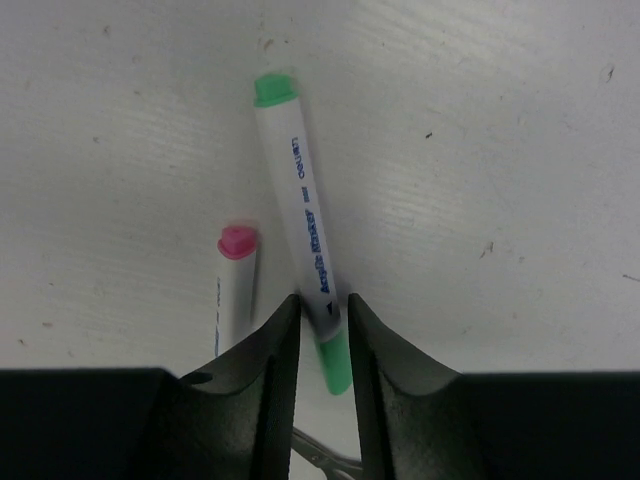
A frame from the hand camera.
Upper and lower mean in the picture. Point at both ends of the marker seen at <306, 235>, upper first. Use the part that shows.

<267, 74> and <343, 392>

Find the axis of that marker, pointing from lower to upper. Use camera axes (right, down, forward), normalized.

(-0.20, -0.90, -0.40)

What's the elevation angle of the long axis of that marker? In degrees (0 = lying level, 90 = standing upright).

4 degrees

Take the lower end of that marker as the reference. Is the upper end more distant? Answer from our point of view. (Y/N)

N

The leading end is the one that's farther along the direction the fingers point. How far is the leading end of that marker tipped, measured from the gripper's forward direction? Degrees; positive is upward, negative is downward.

65

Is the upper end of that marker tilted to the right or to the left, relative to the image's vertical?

left

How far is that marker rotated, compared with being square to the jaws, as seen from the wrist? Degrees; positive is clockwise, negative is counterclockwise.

-12

